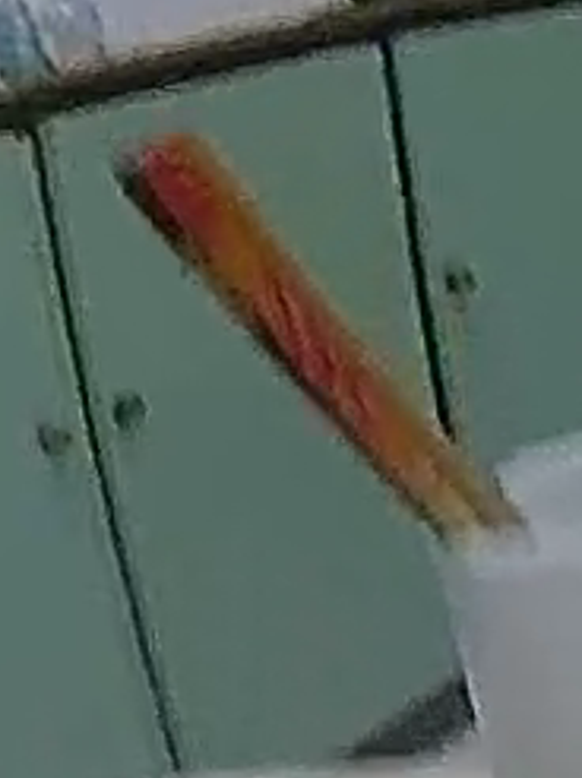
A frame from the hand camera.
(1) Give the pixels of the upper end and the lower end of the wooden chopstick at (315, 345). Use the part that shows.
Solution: (137, 141) and (498, 550)
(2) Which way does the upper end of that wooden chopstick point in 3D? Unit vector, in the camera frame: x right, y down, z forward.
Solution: [-0.67, -0.71, -0.21]
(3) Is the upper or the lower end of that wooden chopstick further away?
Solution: the lower end
